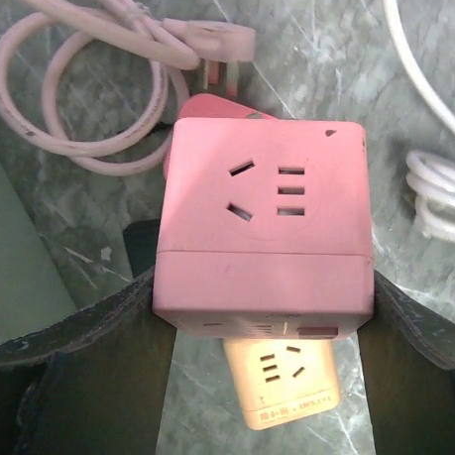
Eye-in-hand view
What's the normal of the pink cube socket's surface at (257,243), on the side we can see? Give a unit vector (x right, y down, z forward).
(-0.15, -0.36, -0.92)

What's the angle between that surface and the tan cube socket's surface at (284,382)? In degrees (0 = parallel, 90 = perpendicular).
33 degrees

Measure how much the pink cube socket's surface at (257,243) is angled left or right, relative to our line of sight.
left by 5 degrees

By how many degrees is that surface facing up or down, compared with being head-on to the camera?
up by 19 degrees

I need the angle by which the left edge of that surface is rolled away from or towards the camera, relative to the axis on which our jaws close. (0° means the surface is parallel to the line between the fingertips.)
away from the camera by 1 degree

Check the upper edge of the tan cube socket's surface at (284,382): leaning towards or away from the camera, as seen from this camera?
towards the camera

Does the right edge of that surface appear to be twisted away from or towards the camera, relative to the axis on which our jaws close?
away from the camera

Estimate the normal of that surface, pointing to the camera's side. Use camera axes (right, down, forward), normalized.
(0.02, 0.18, -0.98)

